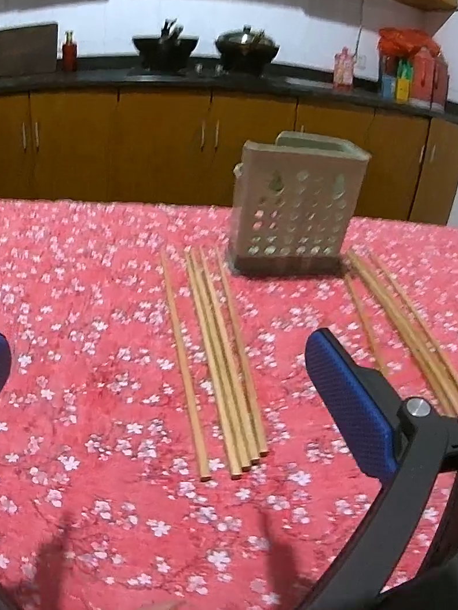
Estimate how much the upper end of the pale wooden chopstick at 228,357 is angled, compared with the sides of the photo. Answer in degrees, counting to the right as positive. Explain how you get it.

Ends: upper 200,250; lower 253,464
Result: -14

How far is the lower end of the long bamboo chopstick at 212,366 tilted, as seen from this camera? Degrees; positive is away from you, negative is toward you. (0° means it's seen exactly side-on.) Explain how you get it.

Ends: lower 237,478; upper 186,252
Axis, upper to lower (right, down, forward): (0.22, 0.63, -0.75)
Result: -45

